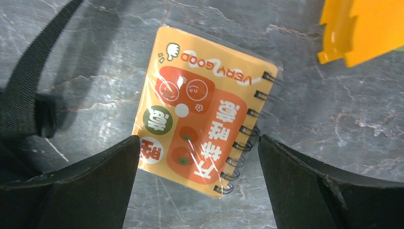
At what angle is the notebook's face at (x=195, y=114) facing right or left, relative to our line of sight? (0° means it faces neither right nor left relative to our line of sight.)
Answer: Left by 6°.
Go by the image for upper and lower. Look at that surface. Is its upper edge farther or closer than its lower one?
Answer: Closer.
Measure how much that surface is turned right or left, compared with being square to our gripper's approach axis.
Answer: Left by 5°.
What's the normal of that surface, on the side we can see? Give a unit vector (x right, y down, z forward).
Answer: x=-0.07, y=0.26, z=-0.96
